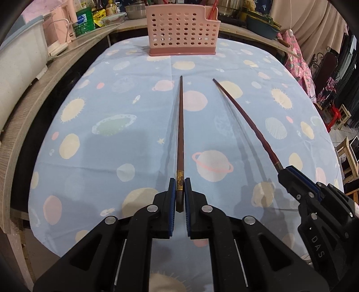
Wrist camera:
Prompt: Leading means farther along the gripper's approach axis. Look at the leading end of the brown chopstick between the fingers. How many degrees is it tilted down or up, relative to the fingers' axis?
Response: up by 35 degrees

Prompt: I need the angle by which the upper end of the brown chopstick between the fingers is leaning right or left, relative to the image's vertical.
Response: right by 1 degree

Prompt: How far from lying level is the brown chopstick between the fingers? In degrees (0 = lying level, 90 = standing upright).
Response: 12 degrees

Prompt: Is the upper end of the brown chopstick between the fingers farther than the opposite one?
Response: yes

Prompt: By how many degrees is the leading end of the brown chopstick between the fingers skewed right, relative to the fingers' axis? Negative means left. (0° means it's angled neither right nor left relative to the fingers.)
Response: 1

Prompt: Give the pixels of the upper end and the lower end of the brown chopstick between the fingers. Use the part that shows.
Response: column 181, row 75 and column 180, row 212

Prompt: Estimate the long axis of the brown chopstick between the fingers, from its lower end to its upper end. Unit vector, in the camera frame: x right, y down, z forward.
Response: x=0.01, y=-0.77, z=0.64

